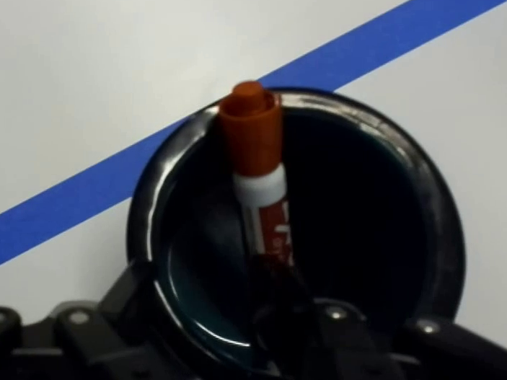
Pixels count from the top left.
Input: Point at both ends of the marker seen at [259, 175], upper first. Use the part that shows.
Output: [245, 81] and [273, 268]
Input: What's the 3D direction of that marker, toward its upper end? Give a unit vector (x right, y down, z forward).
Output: (-0.13, -0.80, -0.58)
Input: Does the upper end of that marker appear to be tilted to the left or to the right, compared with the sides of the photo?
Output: Left.
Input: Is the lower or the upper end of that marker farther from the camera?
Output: Lower.
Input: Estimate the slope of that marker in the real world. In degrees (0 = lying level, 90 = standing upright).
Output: 45°.
